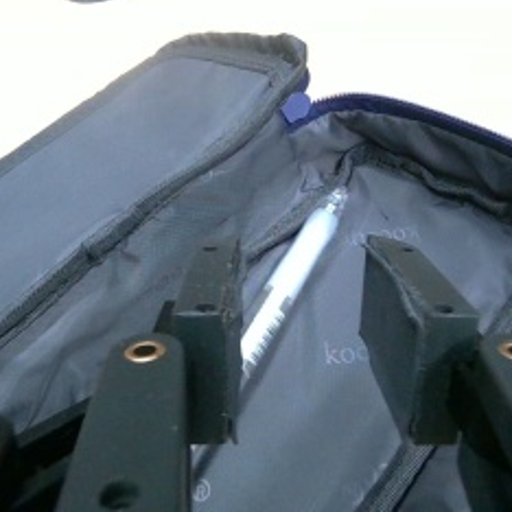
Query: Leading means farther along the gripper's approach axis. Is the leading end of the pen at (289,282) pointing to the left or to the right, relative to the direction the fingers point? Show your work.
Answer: Ends: upper (342,185); lower (235,381)
Axis, lower to upper (right, down, forward): (0.47, -0.77, 0.44)
Fingers: (0.00, -0.31, 0.95)
Result: right
